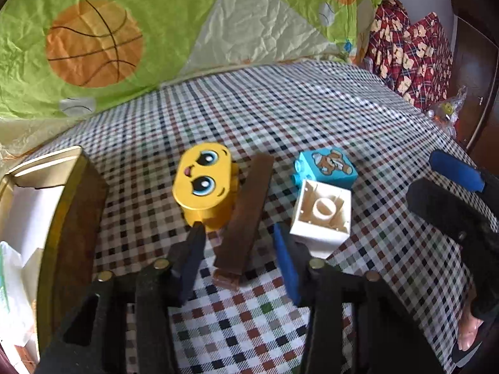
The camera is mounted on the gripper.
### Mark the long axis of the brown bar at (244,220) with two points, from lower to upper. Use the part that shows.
(222,286) and (265,153)

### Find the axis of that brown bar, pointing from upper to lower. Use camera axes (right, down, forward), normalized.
(-0.25, 0.77, -0.59)

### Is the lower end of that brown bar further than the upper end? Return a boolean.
False

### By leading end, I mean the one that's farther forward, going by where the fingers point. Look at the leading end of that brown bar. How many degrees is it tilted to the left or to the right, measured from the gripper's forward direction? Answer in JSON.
{"direction": "right", "degrees": 20}

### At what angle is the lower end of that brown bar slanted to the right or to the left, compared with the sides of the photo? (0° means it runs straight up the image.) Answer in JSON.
{"direction": "left", "degrees": 18}

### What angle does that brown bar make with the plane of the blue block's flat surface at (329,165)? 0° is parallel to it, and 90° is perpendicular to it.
1 degree.

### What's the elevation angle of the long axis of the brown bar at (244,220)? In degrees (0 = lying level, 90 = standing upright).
0 degrees.

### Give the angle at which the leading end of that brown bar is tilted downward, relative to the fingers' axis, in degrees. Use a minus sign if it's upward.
-35

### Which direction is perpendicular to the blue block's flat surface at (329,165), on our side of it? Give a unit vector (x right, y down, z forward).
(0.01, -0.62, -0.78)

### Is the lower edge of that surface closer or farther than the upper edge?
Closer.

